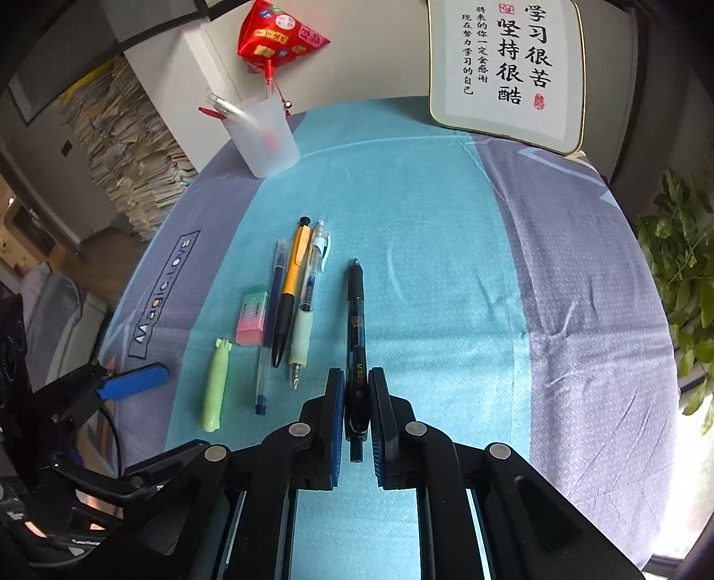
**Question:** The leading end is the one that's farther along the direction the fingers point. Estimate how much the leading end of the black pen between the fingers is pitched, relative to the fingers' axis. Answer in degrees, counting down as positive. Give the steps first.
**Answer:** Ends: upper (355, 259); lower (357, 462)
Axis, lower to upper (right, down, forward): (-0.01, -0.62, 0.79)
Fingers: (-0.01, -0.20, 0.98)
Result: -26

